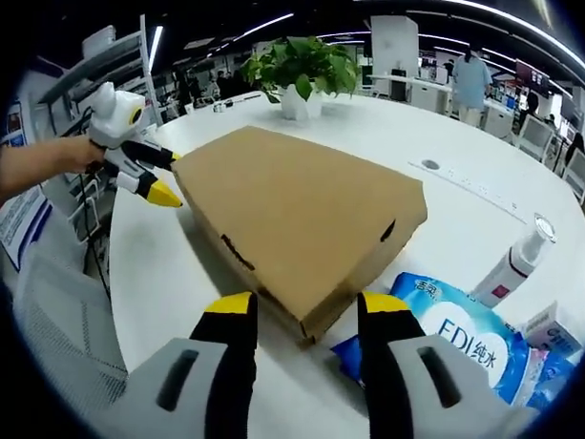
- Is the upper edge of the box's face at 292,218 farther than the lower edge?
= yes
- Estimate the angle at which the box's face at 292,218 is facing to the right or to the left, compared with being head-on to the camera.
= 11 degrees to the left
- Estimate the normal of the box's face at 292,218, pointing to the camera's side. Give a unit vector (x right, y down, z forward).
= x=-0.14, y=-0.71, z=-0.70
